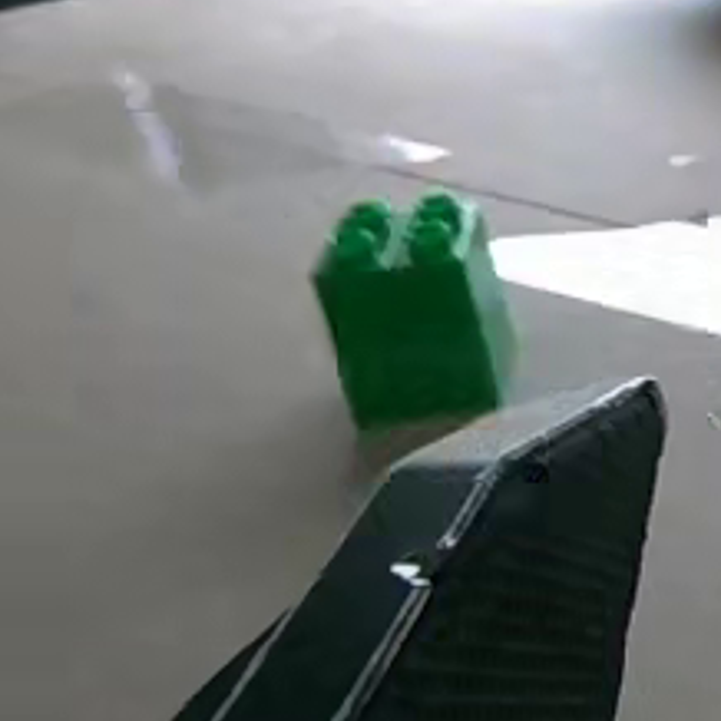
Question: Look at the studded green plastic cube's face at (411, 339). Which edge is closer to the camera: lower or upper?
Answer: The upper edge.

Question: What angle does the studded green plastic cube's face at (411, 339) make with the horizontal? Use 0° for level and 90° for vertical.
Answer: 86 degrees.

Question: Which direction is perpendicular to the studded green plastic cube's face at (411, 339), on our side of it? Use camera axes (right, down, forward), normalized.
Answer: x=-0.11, y=0.42, z=-0.90

